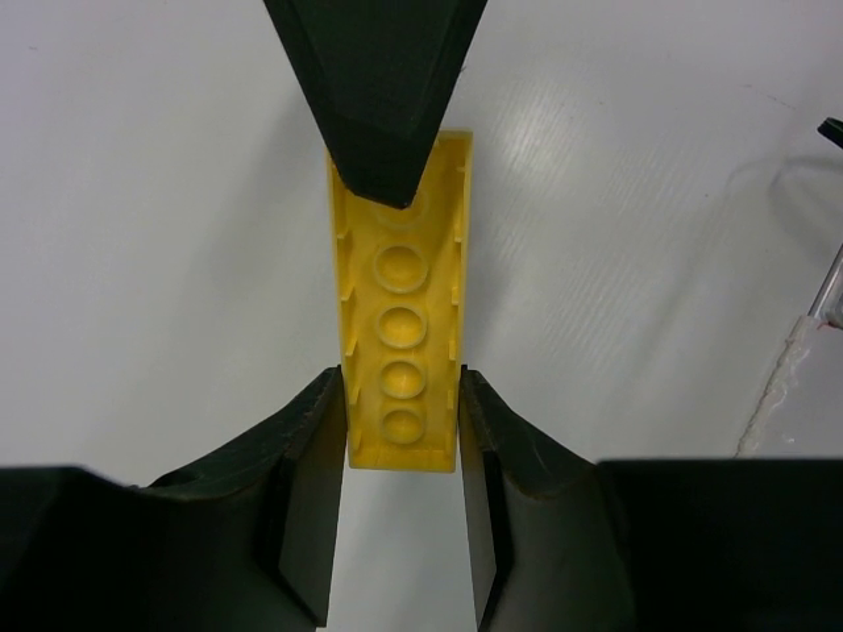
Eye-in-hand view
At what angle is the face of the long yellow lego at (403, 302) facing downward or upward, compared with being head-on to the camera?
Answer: 22 degrees downward
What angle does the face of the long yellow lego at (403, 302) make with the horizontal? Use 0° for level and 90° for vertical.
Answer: 27 degrees
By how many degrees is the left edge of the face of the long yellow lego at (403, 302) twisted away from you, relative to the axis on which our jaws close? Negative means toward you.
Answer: 4
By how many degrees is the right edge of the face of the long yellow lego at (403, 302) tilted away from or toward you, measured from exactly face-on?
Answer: 6 degrees toward me
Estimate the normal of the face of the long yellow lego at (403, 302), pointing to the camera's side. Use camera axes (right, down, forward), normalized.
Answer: [-0.06, 0.40, -0.91]
